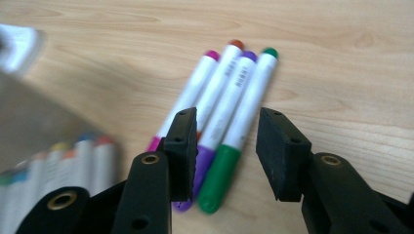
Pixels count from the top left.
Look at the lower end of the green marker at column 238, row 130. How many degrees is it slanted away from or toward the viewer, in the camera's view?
Toward by 17°
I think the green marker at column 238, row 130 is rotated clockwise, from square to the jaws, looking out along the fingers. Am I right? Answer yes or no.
Yes
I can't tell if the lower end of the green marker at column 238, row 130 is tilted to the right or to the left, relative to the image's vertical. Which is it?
Left
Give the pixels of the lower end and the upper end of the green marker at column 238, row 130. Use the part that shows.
column 204, row 211 and column 273, row 48
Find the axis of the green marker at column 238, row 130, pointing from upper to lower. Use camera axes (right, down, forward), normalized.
x=-0.41, y=0.88, z=-0.25
